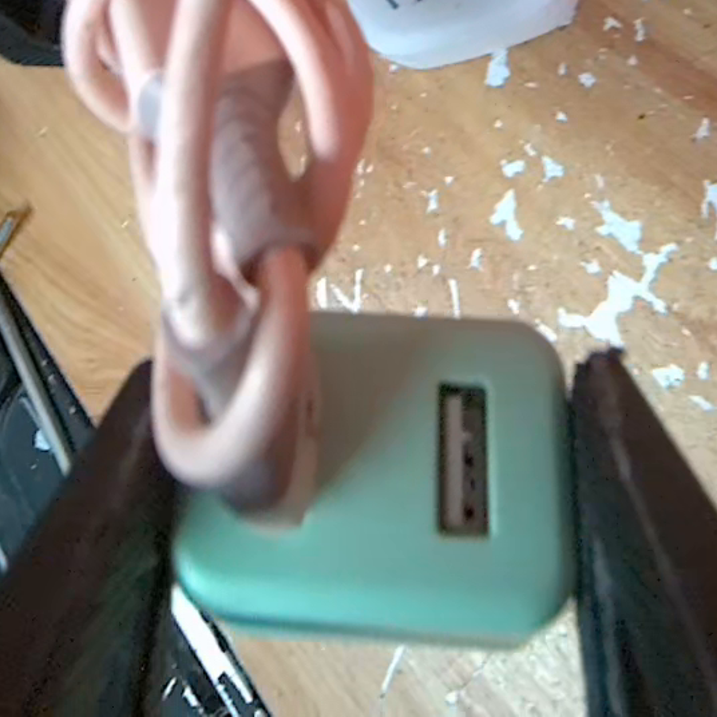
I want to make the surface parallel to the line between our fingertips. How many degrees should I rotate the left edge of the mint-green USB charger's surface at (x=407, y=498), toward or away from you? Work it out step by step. Normal (right, down, forward): [-0.02, -0.13, -0.99]
Line between the fingertips: [1.00, 0.00, -0.01]
Result: turn it toward me by 1 degree
